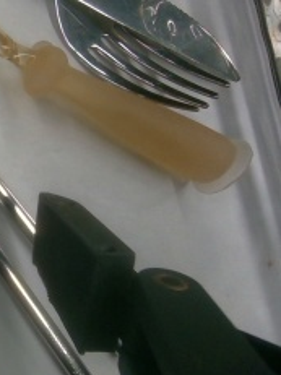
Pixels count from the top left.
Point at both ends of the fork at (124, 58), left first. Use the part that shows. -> (49, 12) and (205, 108)
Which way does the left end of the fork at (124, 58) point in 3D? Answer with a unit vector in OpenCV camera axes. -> (-0.73, -0.50, -0.46)
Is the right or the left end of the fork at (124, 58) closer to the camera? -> The left end
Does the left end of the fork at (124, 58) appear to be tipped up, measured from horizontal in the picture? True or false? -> True
